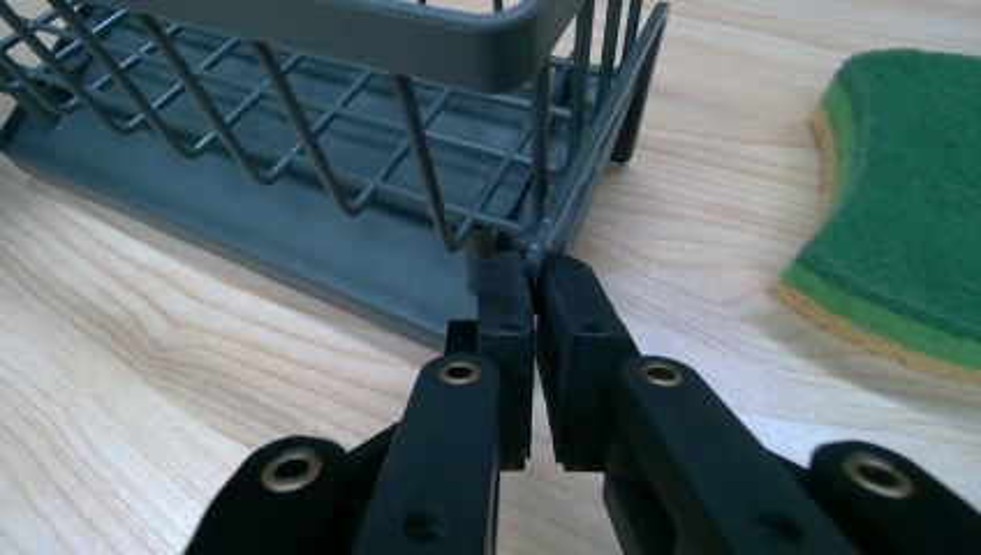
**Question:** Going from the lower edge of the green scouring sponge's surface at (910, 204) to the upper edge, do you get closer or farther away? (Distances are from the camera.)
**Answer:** farther away

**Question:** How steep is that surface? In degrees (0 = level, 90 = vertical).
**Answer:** 5 deg

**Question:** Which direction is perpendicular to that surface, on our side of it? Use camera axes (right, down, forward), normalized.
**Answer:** [-0.17, -0.50, -0.85]

